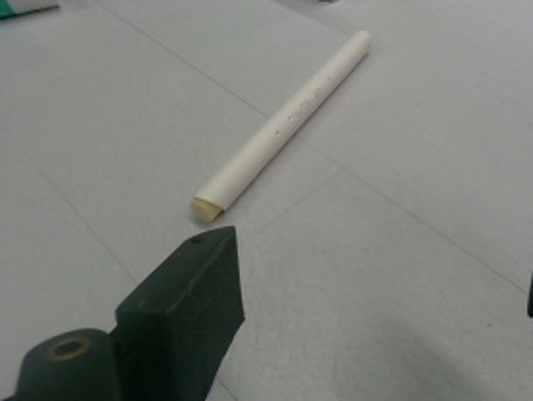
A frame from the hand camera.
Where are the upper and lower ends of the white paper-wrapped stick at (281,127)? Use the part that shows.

(368,35) and (197,217)

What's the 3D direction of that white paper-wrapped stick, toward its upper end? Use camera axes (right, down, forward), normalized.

(0.55, -0.67, 0.50)

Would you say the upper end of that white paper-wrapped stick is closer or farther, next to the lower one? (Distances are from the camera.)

Farther.

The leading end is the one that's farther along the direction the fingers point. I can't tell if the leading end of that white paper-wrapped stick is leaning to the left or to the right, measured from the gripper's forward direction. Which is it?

Right.

